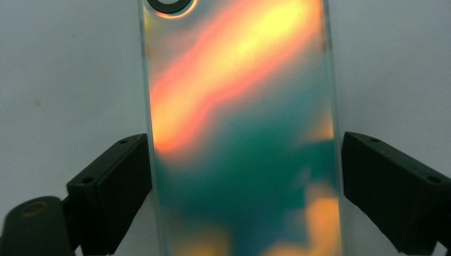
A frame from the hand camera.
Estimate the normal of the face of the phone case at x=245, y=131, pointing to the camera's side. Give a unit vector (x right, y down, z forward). x=-0.01, y=0.02, z=-1.00
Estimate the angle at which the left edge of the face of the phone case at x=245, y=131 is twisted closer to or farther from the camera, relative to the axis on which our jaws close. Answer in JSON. {"direction": "none", "degrees": 0}
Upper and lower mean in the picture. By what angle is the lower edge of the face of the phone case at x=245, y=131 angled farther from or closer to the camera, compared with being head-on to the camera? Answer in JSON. {"direction": "farther", "degrees": 2}
